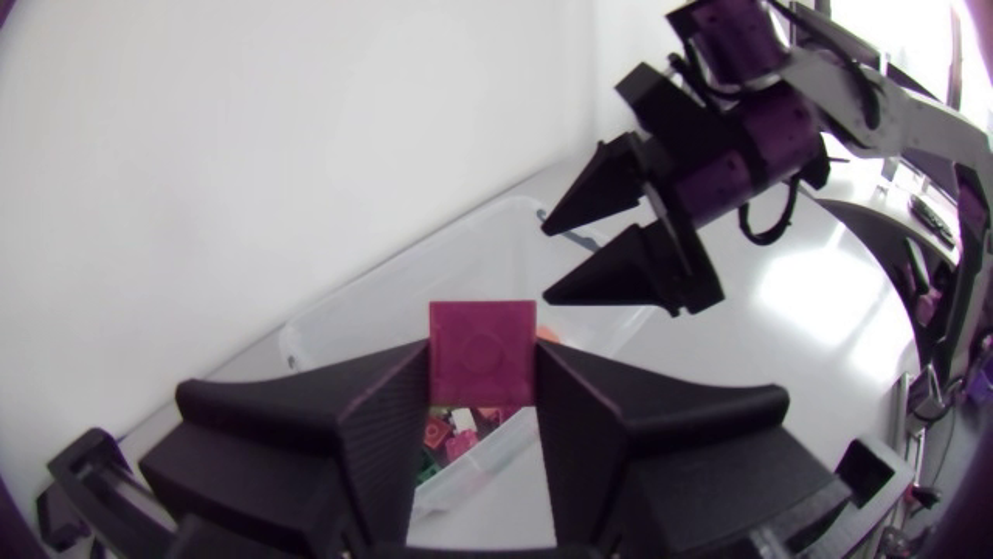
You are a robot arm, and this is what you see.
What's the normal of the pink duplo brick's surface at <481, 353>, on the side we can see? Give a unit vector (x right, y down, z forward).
[0.03, -0.11, -0.99]

